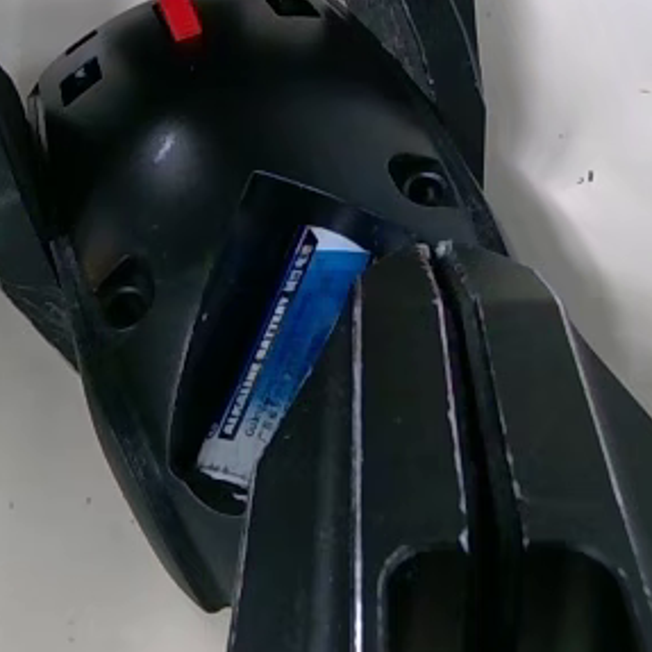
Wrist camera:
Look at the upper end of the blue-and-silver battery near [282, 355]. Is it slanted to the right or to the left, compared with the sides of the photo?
right
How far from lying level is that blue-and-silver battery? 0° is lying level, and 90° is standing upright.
18 degrees
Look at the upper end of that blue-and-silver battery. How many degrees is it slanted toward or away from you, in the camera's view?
away by 1 degree
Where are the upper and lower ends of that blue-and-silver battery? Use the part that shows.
[340, 234] and [220, 482]
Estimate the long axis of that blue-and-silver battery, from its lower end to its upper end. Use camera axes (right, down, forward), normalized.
x=0.43, y=-0.90, z=0.07
